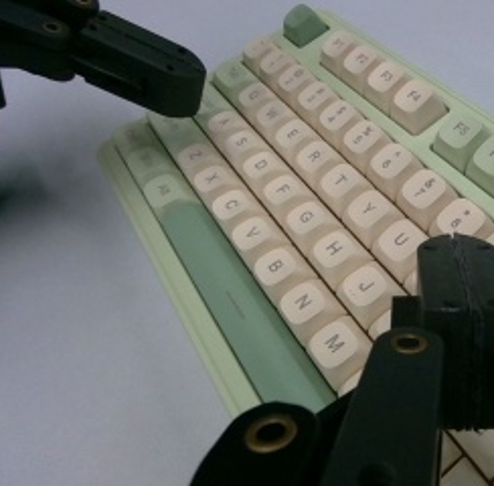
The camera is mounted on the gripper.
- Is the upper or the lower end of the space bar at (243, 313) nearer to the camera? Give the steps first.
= Ends: upper (175, 204); lower (309, 418)
Axis, lower to upper (right, down, forward): x=-0.39, y=-0.58, z=0.72
Result: The lower end.
